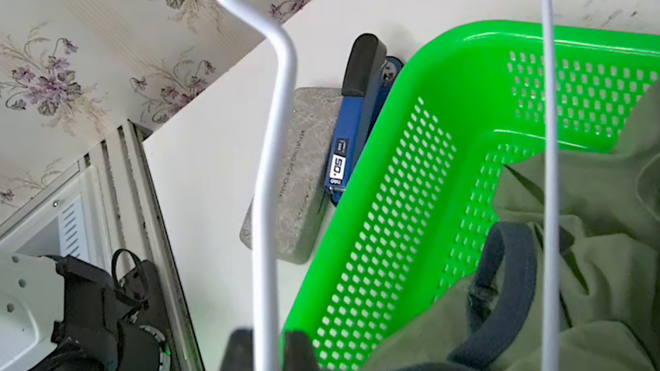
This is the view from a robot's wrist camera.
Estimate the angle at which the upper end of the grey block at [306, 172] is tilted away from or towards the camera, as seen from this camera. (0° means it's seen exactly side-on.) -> 22° away from the camera
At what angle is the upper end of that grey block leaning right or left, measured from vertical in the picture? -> 6° right
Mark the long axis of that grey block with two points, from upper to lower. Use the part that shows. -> [316, 85] and [296, 263]
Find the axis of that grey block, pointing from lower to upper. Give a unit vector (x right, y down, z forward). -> x=0.10, y=-0.93, z=0.34
